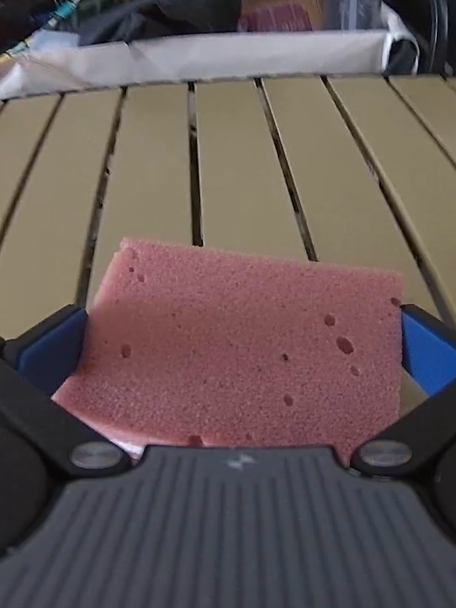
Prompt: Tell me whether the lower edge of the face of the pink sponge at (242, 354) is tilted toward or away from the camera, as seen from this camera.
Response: Toward.

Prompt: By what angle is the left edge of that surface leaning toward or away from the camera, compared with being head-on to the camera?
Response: 0°.

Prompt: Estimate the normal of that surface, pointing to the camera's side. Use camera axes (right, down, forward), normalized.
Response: x=-0.03, y=-0.49, z=-0.87

